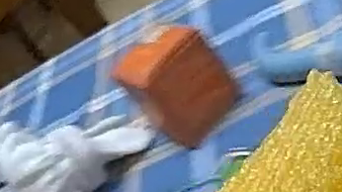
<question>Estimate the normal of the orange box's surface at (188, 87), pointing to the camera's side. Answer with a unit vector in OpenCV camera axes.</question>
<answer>x=0.46, y=0.20, z=-0.86</answer>
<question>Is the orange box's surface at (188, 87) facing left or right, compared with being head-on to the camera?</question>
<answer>Right</answer>
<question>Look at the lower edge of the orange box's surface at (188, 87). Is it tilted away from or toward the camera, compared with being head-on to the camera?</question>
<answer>Away</answer>
